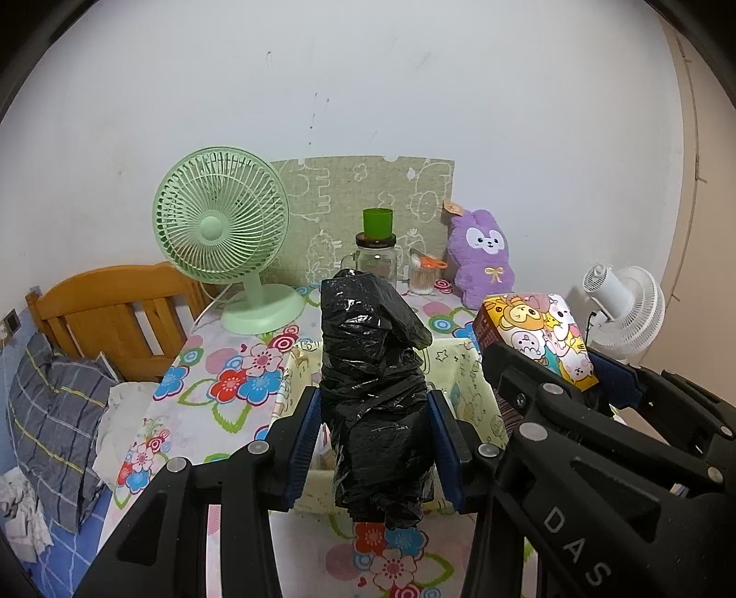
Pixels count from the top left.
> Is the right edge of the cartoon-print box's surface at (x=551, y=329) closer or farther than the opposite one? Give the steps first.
Normal (right, down, forward): x=0.07, y=-0.64, z=-0.76
Result: Farther.
